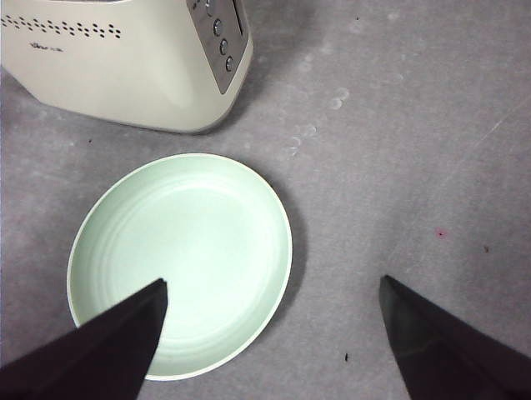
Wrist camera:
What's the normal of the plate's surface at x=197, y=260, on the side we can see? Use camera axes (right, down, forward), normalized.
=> x=-0.13, y=-0.42, z=-0.90
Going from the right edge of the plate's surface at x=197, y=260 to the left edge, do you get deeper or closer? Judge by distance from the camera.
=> Deeper.
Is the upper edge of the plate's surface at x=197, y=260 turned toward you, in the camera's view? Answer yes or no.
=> No.
